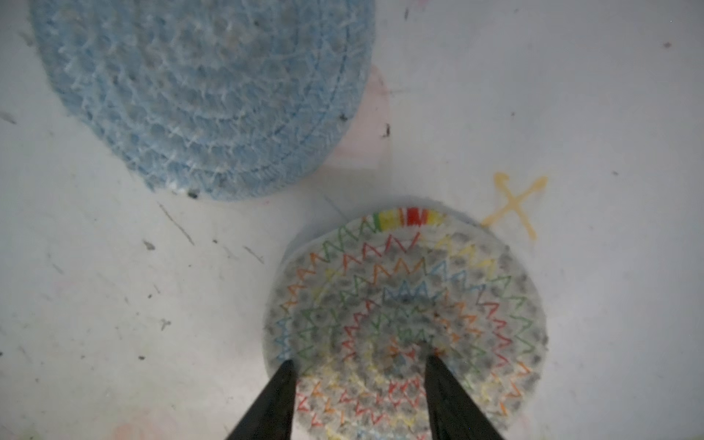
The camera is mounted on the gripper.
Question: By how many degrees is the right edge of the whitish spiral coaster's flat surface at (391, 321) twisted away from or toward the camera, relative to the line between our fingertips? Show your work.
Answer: Normal (right, down, forward): x=-0.05, y=0.14, z=-0.99
Line between the fingertips: x=1.00, y=0.01, z=-0.02
Result: Toward the camera by 2°

